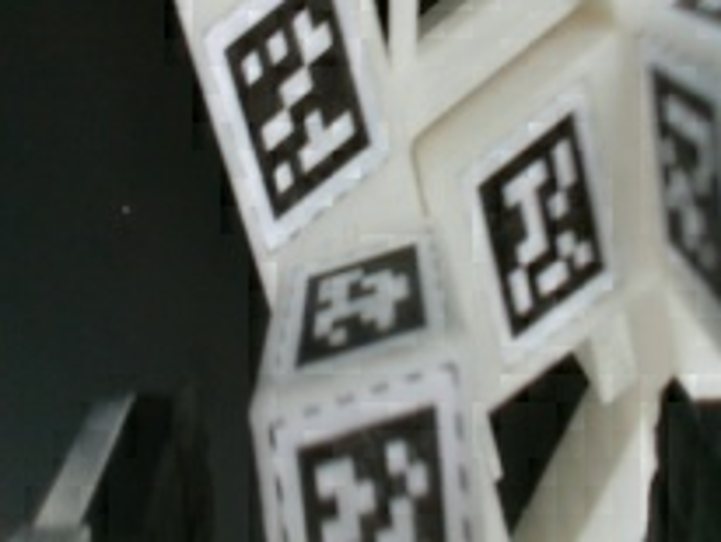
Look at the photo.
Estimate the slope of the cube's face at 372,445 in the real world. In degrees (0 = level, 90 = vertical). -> 2°
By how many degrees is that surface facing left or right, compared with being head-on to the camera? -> 1° right
